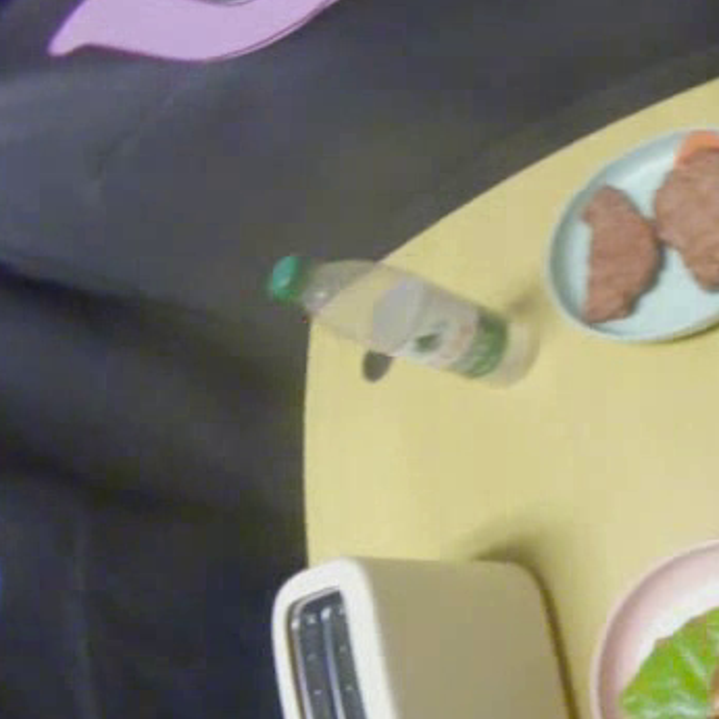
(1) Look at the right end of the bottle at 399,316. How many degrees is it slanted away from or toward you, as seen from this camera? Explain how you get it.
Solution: Ends: right 528,365; left 272,273
Axis, left to right (right, down, forward): [0.85, 0.31, 0.42]
Result: Away by 28°.
